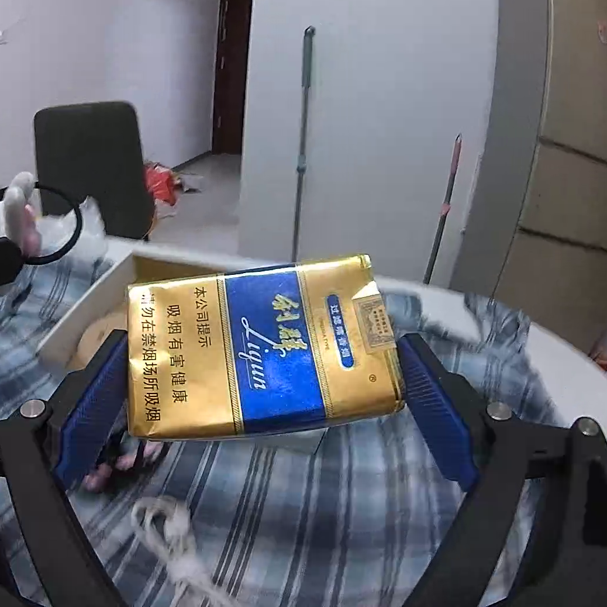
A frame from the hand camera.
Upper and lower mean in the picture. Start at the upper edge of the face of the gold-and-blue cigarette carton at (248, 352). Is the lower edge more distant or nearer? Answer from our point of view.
Nearer
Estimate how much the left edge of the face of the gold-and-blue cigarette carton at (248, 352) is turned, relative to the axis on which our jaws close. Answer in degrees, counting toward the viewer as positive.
0
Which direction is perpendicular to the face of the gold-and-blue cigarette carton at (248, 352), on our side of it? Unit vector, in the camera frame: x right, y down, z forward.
[0.11, -0.38, -0.92]
